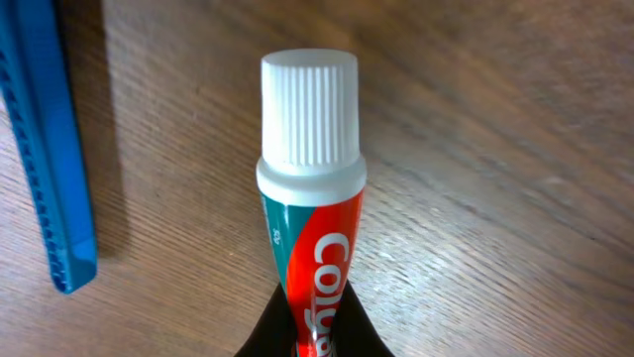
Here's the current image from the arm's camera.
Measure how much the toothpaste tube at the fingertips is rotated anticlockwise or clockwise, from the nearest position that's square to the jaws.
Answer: Anticlockwise by 2 degrees
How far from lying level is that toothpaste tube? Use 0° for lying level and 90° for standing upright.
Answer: 2 degrees
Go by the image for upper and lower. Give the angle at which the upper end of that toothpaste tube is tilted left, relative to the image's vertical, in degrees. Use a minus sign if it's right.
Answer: 2
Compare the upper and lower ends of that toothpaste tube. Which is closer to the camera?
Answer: The upper end
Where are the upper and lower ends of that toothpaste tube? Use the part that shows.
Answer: (305,49) and (317,356)
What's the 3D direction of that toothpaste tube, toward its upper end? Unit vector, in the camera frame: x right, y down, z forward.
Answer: [-0.02, -0.88, -0.47]
